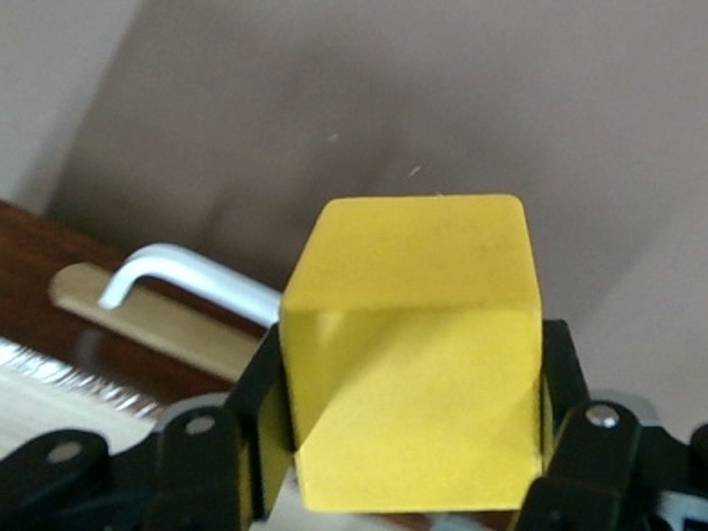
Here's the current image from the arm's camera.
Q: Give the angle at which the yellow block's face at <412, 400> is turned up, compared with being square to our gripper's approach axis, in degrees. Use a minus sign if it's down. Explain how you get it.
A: Normal (right, down, forward): [-0.15, 0.43, -0.89]
Fingers: [0.14, -0.34, 0.93]
Result: -6
